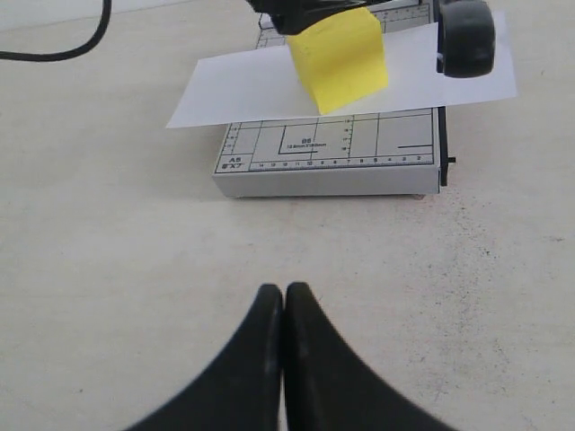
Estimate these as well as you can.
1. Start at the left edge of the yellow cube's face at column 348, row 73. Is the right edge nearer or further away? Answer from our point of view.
further away
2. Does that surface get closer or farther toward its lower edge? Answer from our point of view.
farther
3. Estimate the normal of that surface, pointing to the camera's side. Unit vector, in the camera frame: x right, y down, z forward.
[0.29, 0.72, -0.64]
